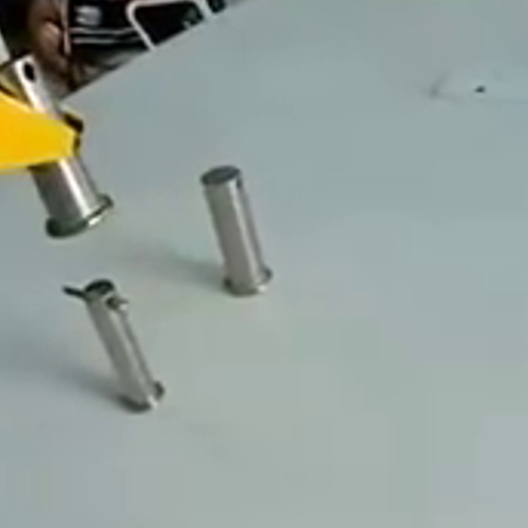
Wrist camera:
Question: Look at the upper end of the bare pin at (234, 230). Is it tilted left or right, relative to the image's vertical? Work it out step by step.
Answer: Ends: upper (218, 166); lower (250, 295)
Result: Left

